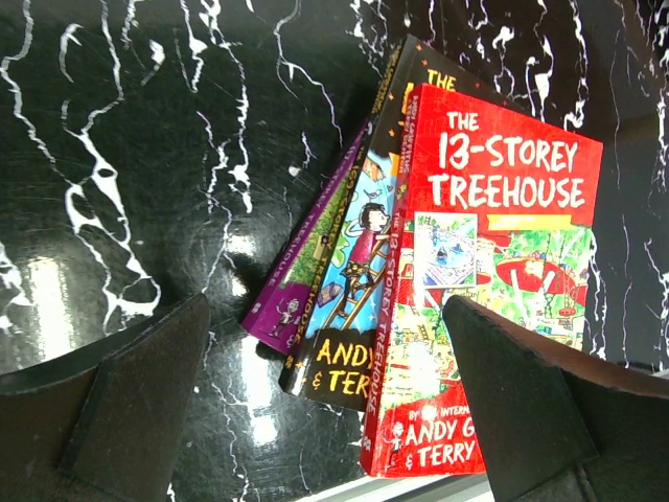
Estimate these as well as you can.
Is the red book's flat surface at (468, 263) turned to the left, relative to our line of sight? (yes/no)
No
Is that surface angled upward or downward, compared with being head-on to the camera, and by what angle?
3° downward
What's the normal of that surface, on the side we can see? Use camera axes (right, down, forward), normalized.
(0.35, 0.02, -0.94)
